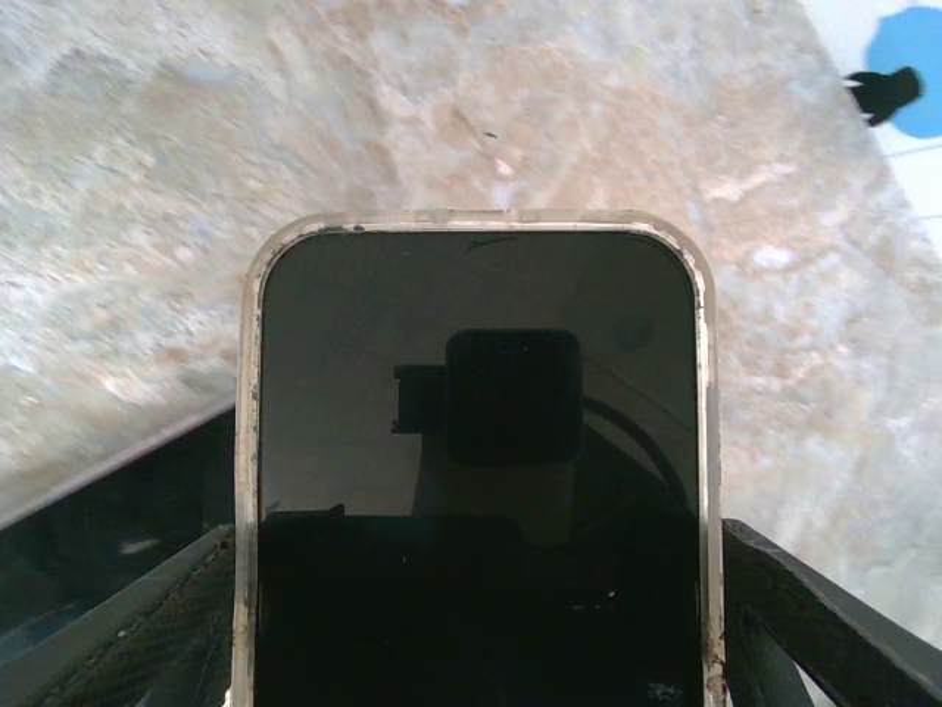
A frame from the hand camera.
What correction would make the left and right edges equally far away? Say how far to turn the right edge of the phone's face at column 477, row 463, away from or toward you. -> turn it 1 degree away from me
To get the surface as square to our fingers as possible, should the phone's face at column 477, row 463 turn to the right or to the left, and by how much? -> turn it 1 degree right
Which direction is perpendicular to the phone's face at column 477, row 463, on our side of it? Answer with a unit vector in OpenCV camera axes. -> (-0.02, -0.11, -0.99)
